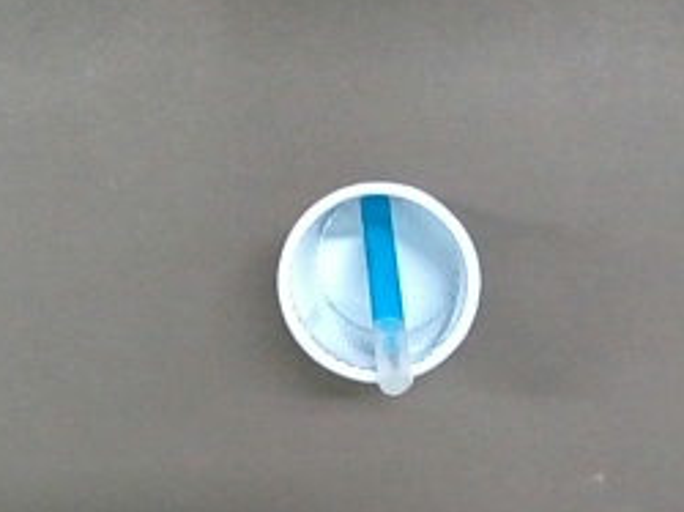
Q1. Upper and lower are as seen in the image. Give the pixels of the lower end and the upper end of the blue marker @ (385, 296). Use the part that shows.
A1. (396, 395) and (374, 195)

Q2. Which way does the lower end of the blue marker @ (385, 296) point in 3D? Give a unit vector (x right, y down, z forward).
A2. x=0.06, y=0.75, z=-0.66

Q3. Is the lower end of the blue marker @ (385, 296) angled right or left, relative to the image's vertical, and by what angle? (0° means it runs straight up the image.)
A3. right by 6 deg

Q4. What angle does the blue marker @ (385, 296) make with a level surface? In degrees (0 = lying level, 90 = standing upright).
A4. 44 deg

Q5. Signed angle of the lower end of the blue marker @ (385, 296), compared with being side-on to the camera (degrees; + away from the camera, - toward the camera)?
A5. -40

